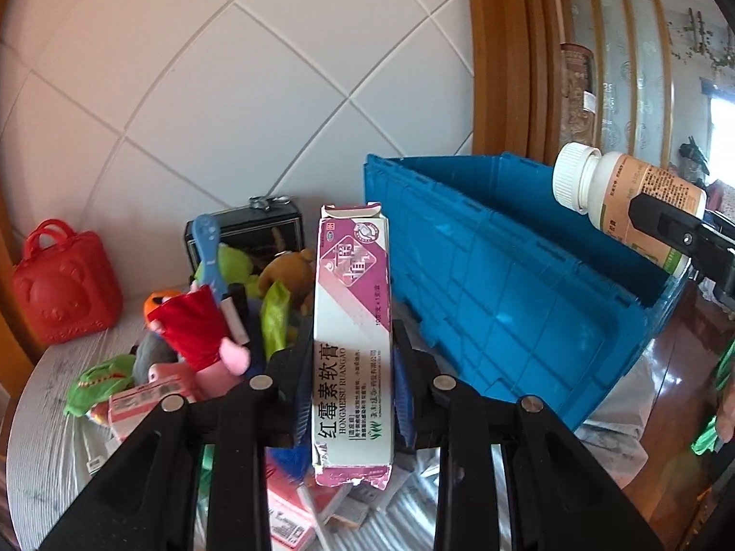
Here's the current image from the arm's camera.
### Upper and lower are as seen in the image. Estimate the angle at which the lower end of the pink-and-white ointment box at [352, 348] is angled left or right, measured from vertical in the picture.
0°

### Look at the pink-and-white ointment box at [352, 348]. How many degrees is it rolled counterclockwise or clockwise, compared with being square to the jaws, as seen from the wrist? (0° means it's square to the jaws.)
0°

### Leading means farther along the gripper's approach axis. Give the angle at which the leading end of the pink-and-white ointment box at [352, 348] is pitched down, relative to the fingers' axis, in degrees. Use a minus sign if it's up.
-51

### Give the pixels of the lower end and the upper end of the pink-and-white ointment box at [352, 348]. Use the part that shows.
[353, 490] and [351, 203]

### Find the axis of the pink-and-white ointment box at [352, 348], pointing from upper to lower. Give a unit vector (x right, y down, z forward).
(0.03, 0.94, -0.33)

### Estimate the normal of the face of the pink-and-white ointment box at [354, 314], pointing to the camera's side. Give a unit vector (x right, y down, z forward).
(0.02, -0.35, -0.94)

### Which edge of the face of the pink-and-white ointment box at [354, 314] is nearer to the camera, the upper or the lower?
the lower edge

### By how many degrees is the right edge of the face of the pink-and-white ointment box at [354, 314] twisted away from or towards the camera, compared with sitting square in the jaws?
towards the camera by 3°

